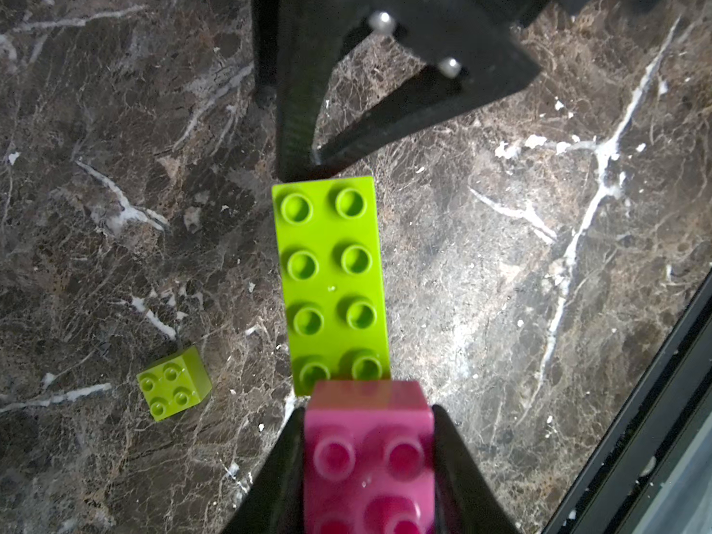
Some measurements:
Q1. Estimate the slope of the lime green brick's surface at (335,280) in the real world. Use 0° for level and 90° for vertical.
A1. 4 deg

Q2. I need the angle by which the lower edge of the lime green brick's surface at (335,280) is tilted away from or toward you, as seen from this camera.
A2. 6 deg away

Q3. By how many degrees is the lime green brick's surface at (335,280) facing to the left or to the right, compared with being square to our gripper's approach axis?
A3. 0 deg

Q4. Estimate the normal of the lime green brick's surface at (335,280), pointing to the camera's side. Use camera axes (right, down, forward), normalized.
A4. x=-0.02, y=0.07, z=-1.00

